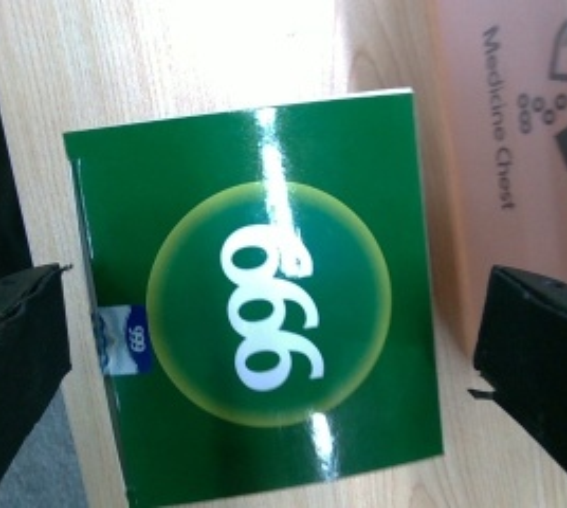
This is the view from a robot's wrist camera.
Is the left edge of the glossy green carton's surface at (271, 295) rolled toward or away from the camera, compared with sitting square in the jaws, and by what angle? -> toward the camera by 4°
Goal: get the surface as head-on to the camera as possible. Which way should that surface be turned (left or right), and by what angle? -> turn it left by 10°
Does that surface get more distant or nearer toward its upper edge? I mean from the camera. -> nearer
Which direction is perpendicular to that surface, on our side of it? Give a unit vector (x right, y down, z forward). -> [0.20, 0.10, -0.98]
